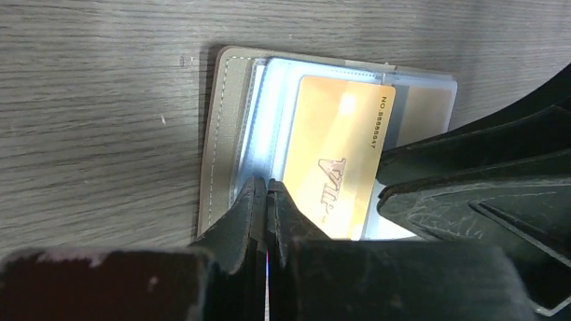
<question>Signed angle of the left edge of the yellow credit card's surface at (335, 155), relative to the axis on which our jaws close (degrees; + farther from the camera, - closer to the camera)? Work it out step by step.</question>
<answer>Normal (right, down, forward): [0.51, 0.33, -0.80]
Line between the fingertips: [1.00, 0.00, 0.05]
Result: -28</answer>
